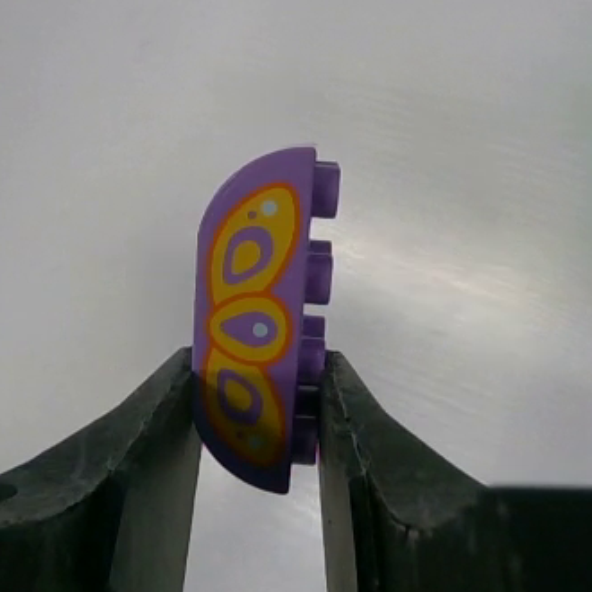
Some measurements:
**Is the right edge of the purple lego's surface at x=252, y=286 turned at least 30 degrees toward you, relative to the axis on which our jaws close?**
No

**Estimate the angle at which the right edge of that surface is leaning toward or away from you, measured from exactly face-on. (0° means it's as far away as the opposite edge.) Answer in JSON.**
{"direction": "toward", "degrees": 21}

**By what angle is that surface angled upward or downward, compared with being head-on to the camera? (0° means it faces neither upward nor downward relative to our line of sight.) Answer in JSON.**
{"direction": "down", "degrees": 5}

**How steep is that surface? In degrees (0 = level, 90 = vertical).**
16 degrees

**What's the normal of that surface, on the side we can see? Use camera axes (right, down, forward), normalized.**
(-0.29, 0.09, -0.95)

